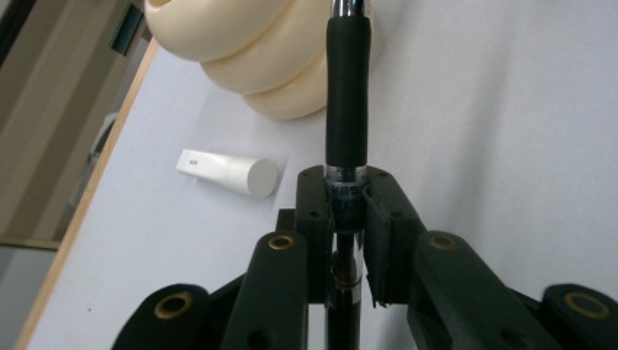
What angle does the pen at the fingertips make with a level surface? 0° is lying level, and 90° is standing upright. 26 degrees
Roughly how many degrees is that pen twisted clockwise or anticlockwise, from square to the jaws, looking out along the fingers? Anticlockwise by 1 degree
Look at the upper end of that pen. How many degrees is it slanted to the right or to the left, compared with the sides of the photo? 0 degrees
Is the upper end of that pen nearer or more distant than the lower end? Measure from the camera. Nearer
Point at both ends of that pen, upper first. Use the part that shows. (x=347, y=0) and (x=346, y=349)
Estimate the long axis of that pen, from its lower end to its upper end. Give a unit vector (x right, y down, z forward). [-0.01, -0.99, -0.16]
